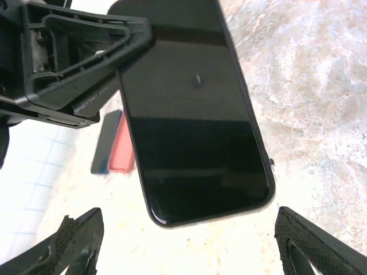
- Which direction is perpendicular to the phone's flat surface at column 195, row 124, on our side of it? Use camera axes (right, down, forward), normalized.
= x=-0.21, y=-0.09, z=-0.97
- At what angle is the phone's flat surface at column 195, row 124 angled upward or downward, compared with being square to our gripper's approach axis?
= 31 deg upward
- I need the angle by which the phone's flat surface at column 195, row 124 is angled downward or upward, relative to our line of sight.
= 8 deg upward
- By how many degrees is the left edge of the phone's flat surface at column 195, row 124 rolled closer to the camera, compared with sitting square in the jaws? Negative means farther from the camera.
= -11
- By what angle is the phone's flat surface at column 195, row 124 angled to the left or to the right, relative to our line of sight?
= 9 deg to the left
